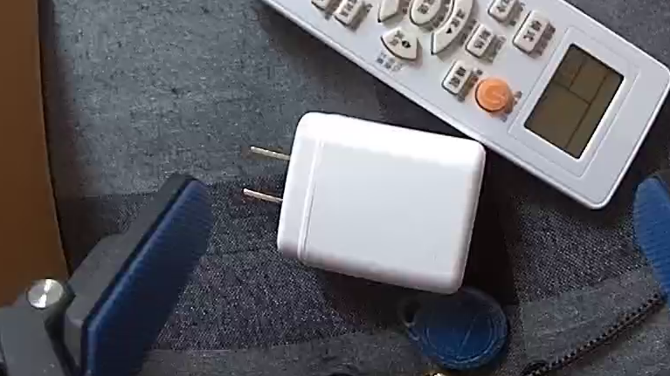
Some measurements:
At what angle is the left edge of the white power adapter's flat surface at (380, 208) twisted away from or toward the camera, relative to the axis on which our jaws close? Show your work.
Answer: Normal (right, down, forward): (-0.24, 0.08, -0.97)
Line between the fingertips: (0.99, 0.03, -0.16)
Result: 4° away from the camera
